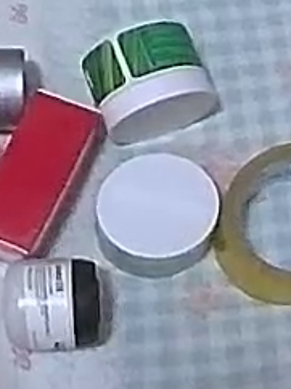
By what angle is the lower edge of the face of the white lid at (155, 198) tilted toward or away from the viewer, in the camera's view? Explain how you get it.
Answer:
Normal (right, down, forward): [0.07, -0.33, -0.94]
Result: 19 deg toward
